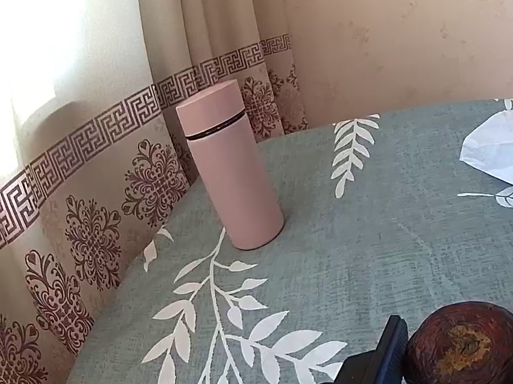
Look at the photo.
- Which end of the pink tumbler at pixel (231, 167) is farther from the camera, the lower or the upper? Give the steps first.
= Ends: upper (205, 89); lower (264, 243)
Axis, lower to upper (right, down, forward): (-0.37, -0.83, -0.41)
Result: the lower end
